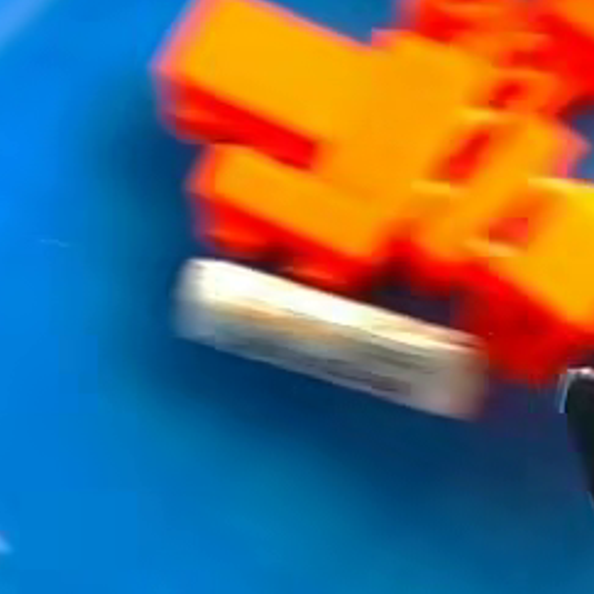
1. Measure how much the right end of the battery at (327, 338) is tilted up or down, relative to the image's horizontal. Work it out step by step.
Ends: right (484, 386); left (175, 291)
Result: down by 17°
